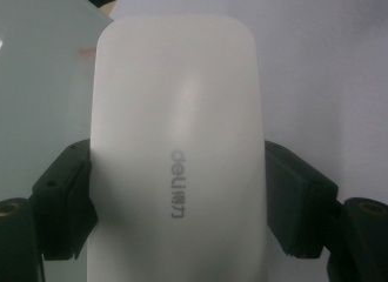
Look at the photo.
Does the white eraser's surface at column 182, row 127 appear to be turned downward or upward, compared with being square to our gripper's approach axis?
Up
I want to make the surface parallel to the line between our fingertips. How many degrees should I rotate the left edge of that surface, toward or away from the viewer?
Turn it toward the viewer by 2°
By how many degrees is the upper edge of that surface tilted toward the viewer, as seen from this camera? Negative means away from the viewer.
-14
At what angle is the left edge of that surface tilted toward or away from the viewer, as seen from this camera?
Toward by 6°
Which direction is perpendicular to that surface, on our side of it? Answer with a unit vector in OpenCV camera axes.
x=0.14, y=-0.19, z=-0.97
